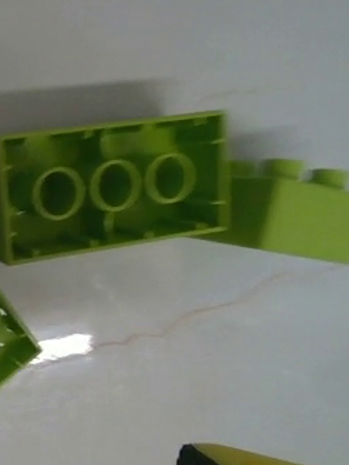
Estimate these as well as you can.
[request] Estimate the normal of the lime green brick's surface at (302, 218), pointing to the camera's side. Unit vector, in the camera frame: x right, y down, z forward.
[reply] x=0.63, y=0.14, z=-0.76
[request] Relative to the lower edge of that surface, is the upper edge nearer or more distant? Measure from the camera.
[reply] Nearer.
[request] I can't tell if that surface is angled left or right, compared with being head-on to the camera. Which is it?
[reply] Right.
